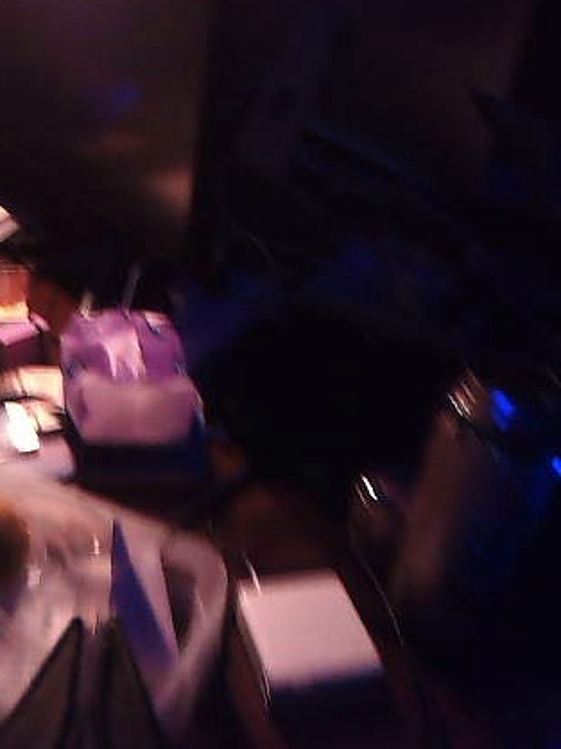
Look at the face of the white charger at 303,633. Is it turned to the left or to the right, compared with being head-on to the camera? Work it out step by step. Normal (right, down, forward): x=0.16, y=-0.83, z=-0.53
Result: Right.
